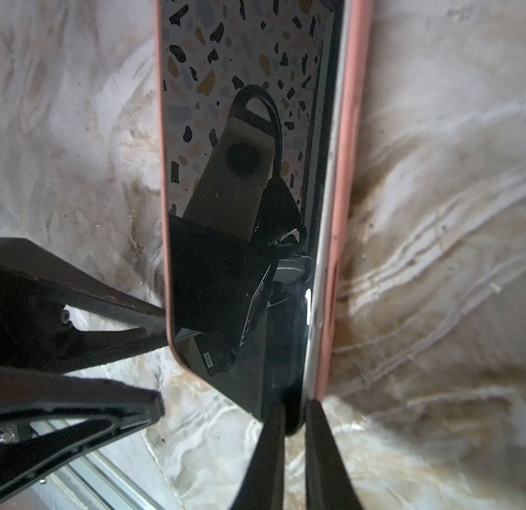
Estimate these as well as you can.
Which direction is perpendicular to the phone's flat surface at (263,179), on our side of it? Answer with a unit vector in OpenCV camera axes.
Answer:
x=-0.50, y=0.18, z=-0.85
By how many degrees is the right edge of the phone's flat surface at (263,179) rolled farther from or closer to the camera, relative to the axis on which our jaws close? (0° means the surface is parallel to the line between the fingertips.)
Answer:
24 deg closer
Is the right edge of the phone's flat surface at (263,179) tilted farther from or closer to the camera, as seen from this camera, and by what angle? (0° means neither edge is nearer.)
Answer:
30 deg closer
